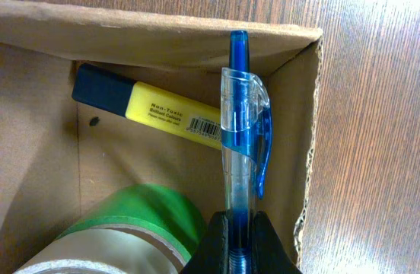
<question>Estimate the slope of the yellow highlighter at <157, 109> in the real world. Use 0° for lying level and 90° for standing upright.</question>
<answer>2°</answer>
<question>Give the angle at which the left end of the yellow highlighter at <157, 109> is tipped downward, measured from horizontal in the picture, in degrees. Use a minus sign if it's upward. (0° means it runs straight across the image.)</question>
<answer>-19</answer>
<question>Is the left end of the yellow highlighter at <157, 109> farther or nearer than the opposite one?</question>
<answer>farther</answer>
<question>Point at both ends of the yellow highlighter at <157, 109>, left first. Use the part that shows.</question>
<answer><74, 81> and <226, 132></answer>
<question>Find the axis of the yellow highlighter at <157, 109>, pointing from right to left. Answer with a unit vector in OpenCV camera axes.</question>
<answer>x=-0.94, y=-0.32, z=0.08</answer>
